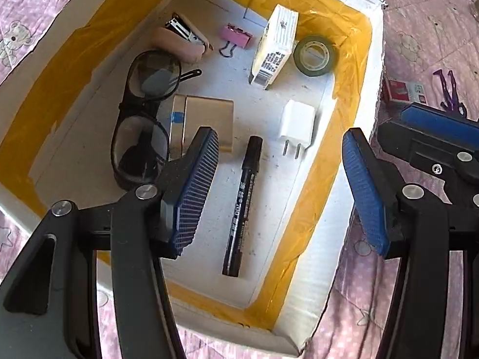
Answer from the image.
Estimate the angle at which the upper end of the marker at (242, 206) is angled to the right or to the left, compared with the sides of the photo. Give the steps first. Ends: upper (256, 136); lower (229, 276)
Result: 11° to the right
